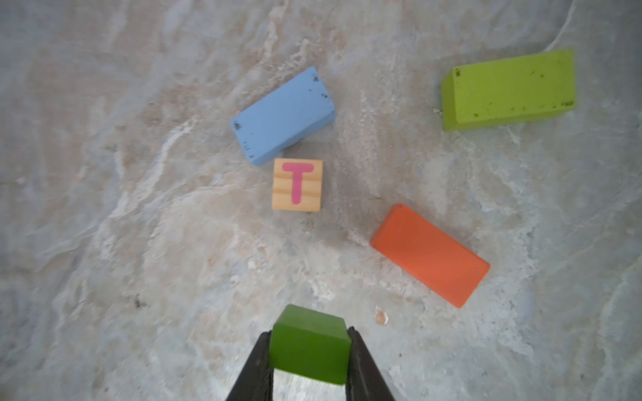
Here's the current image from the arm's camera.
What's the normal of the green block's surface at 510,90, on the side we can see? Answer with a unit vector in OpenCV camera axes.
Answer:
[-0.05, -0.03, -1.00]
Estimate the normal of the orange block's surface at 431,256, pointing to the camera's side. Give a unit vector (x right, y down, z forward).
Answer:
[-0.08, -0.01, -1.00]
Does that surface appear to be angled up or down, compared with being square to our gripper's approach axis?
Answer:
Up
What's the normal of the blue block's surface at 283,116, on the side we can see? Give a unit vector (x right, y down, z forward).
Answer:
[-0.07, -0.02, -1.00]
